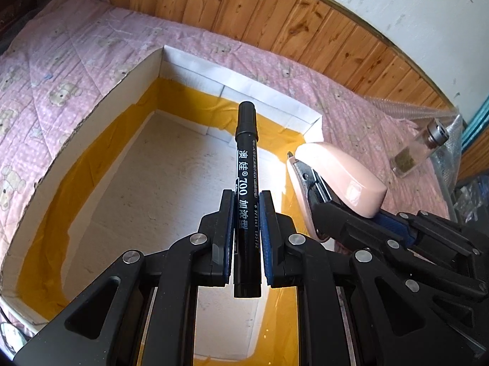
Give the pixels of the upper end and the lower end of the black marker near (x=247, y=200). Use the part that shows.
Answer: (x=246, y=101) and (x=248, y=298)
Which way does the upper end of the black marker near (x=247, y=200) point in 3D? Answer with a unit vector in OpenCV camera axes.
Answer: [0.00, -0.90, 0.43]
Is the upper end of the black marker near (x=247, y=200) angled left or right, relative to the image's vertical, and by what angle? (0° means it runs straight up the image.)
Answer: 1° left
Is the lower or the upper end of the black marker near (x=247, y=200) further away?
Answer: upper
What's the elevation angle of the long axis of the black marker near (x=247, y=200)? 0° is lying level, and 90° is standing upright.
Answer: 2°
